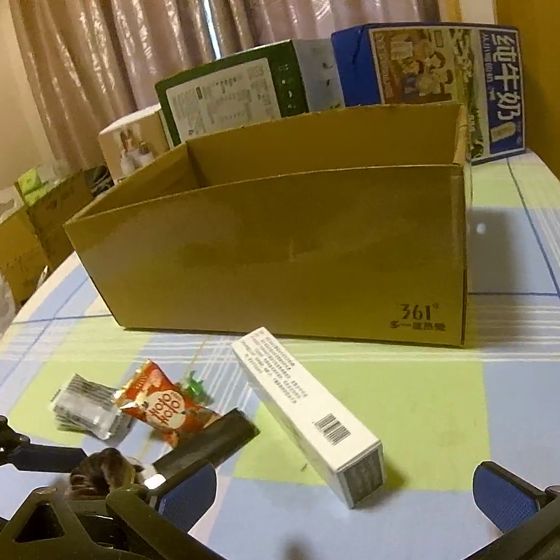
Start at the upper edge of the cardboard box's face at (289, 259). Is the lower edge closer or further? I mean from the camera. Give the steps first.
Normal (right, down, forward): x=-0.37, y=0.59, z=-0.72
Result: further
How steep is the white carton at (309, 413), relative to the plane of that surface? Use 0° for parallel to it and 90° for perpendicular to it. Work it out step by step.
Ends: upper (243, 335); lower (378, 488)
Axis, lower to upper (right, down, forward): x=-0.46, y=-0.36, z=0.81
Other normal: x=-0.37, y=0.59, z=-0.72
Result: 39 degrees
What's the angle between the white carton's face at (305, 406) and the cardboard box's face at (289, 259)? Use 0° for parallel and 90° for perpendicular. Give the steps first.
Normal (right, down, forward): x=-0.30, y=-0.82, z=-0.49
Other normal: x=-0.37, y=0.59, z=-0.72
Result: 89 degrees
